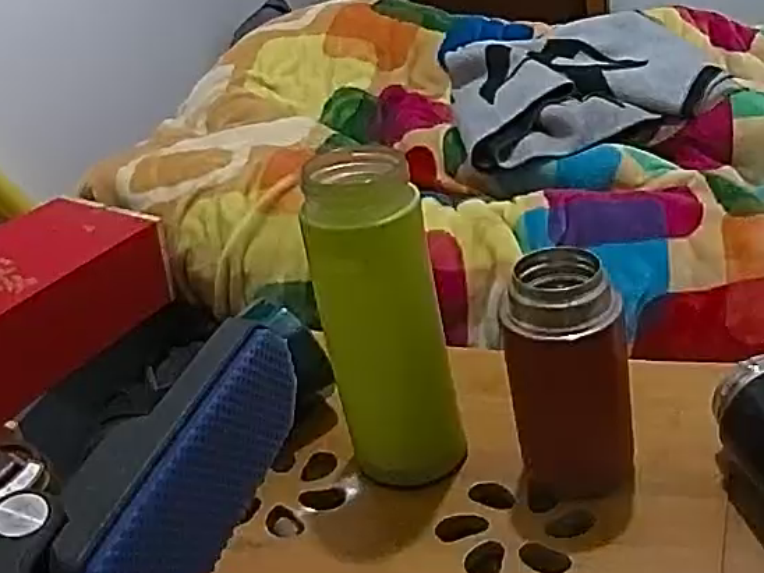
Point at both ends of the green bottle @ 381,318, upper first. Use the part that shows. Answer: 353,147 and 418,486
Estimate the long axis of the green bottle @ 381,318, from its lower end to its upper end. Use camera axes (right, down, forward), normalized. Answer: (-0.14, -0.87, -0.47)
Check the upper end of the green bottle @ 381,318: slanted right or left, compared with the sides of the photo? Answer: Left.
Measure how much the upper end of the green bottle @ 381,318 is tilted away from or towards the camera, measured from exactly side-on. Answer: 31° towards.
